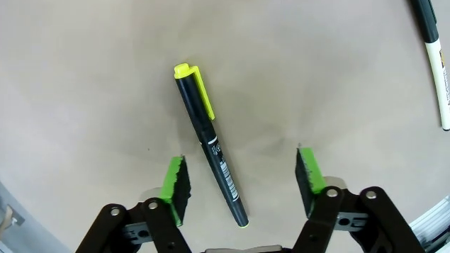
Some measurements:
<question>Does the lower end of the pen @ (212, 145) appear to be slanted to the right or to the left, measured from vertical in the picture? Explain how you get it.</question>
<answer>Ends: lower (242, 227); upper (183, 63)
Result: right</answer>
